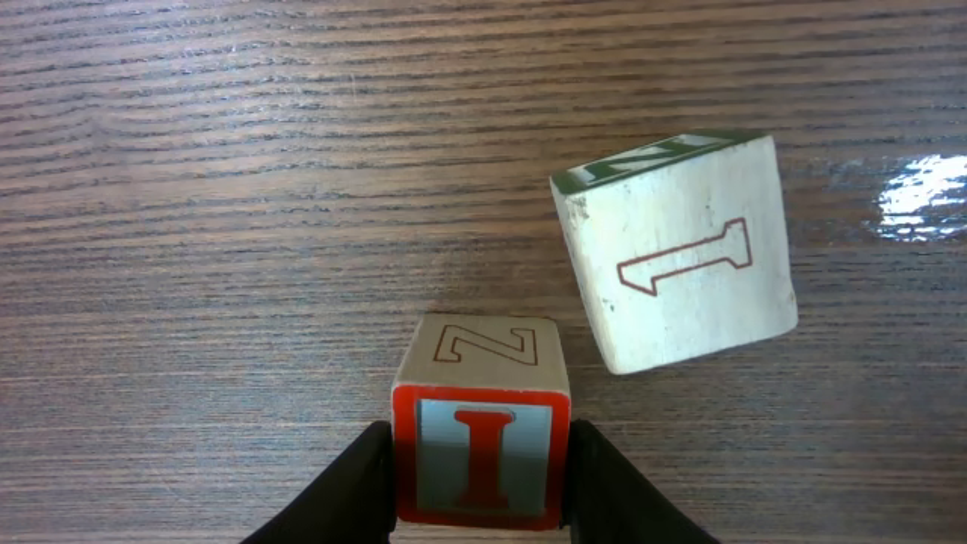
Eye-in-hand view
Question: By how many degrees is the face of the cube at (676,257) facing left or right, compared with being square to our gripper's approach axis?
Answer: left by 3°

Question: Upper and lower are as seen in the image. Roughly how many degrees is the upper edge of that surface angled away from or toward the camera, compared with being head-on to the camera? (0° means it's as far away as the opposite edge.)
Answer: toward the camera by 16°

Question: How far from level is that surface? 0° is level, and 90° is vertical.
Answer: 1°

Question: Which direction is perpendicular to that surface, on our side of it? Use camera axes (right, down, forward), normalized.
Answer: x=-0.06, y=0.29, z=-0.95

